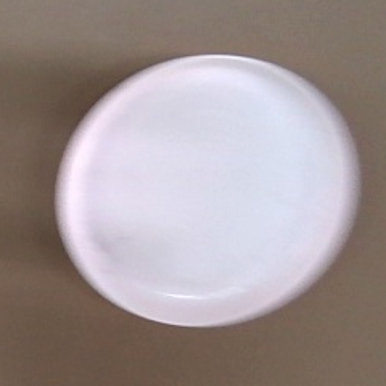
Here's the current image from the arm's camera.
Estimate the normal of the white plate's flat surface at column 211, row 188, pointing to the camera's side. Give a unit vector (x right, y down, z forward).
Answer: [0.15, 0.30, -0.94]
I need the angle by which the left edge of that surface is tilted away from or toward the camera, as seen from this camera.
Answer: toward by 11°
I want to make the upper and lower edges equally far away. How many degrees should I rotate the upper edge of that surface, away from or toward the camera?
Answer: turn it away from the camera by 17°
